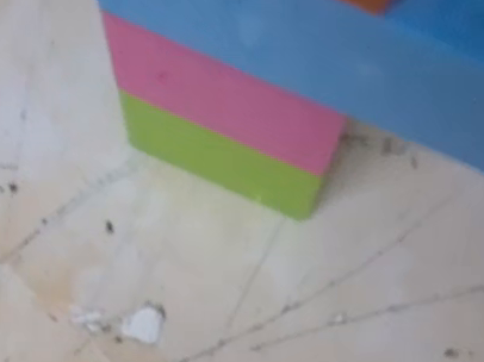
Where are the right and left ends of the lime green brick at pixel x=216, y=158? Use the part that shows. x=315, y=201 and x=116, y=114
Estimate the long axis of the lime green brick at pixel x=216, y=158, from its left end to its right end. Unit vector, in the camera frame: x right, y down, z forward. [0.93, 0.36, -0.01]
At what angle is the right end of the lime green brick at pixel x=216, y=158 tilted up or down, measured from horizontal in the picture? Down by 24°
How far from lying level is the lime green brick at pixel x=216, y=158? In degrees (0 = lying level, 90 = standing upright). 3°
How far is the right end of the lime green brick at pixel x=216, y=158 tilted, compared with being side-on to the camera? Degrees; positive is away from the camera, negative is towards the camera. -3
